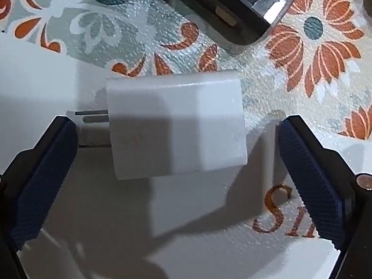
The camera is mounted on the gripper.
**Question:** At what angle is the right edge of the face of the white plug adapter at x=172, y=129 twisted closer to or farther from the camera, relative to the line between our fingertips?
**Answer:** 0°

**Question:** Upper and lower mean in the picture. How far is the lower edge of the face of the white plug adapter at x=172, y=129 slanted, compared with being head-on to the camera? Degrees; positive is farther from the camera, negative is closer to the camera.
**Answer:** 7

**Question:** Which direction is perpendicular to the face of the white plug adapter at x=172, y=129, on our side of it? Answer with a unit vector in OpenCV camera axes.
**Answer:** [0.03, 0.16, -0.99]

